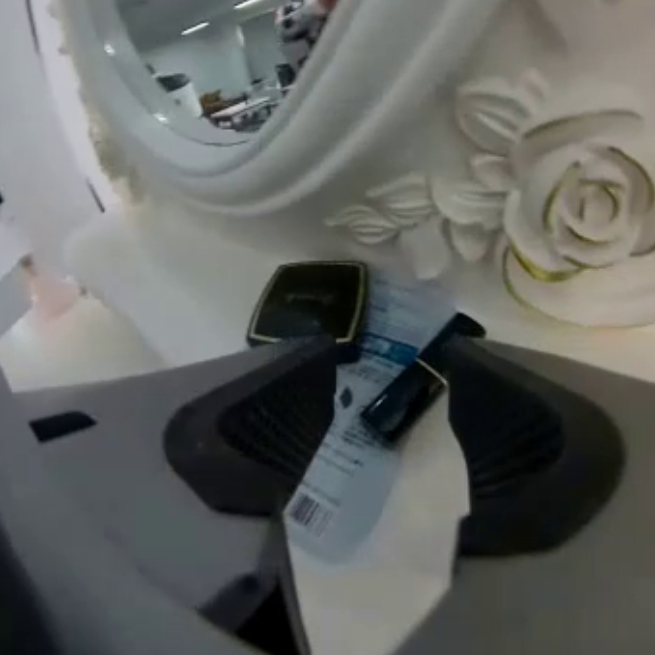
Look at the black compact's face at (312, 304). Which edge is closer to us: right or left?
Right.
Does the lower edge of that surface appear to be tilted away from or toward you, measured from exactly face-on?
Toward.
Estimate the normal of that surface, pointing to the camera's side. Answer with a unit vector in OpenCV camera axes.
x=-0.24, y=-0.54, z=-0.80
